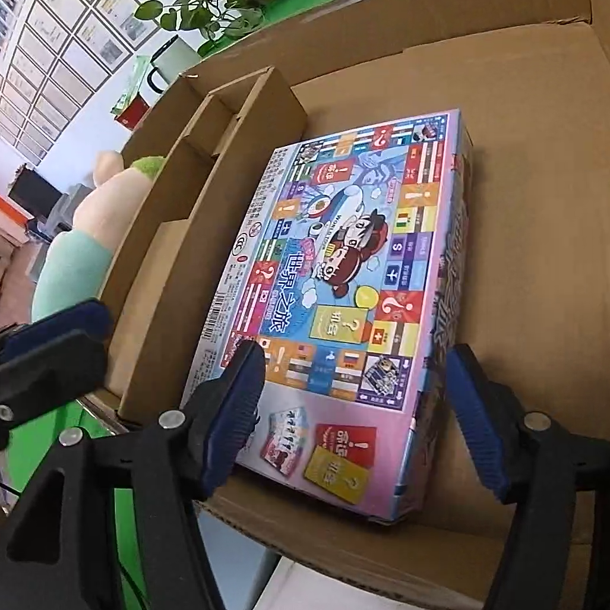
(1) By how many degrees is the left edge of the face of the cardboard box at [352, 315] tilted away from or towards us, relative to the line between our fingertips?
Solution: away by 28°
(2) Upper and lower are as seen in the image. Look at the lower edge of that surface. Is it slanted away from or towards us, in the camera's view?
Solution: towards
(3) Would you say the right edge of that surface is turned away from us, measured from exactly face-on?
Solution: nope
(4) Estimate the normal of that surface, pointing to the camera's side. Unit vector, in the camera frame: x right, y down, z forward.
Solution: (-0.57, -0.36, -0.74)
